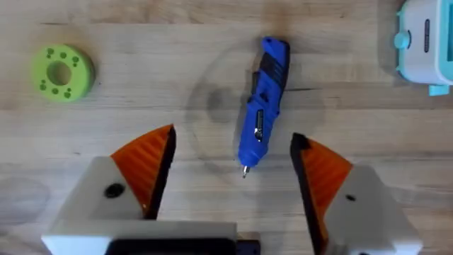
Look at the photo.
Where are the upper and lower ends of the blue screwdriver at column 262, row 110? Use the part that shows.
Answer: column 281, row 39 and column 243, row 177
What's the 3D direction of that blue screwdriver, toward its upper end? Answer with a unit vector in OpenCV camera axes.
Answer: [0.25, -0.96, -0.14]
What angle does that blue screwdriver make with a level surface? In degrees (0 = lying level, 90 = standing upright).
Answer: 3°
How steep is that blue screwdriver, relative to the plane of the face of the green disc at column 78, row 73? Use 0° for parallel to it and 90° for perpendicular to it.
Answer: 3°
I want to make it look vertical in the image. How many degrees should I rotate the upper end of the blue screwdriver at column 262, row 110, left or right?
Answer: turn it left by 16°
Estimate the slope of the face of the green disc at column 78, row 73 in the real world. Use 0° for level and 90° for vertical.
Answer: 1°
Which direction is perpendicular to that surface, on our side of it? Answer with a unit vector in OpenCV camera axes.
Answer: [0.00, 0.19, -0.98]
